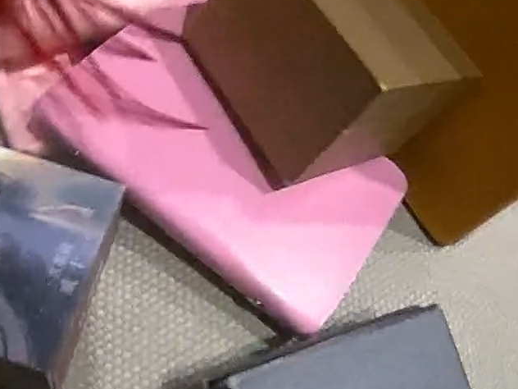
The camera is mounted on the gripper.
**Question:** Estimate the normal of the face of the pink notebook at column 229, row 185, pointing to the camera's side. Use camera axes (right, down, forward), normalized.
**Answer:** [0.34, -0.49, -0.80]

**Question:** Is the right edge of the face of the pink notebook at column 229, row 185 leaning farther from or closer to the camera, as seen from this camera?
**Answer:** Farther from the camera

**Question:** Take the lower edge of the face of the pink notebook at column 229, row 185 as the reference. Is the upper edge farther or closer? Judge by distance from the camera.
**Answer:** Farther

